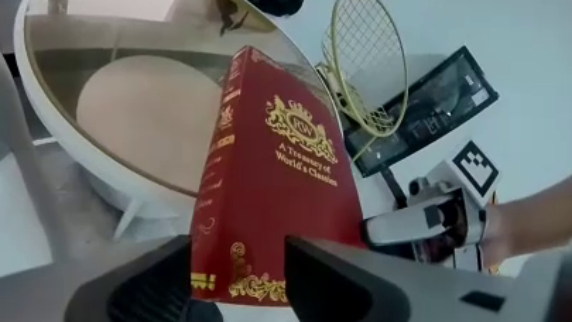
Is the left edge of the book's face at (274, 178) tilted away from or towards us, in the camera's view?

towards us

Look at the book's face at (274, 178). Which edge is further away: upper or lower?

the upper edge

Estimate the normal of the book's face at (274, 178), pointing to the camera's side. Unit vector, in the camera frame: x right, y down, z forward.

(0.67, -0.43, -0.61)

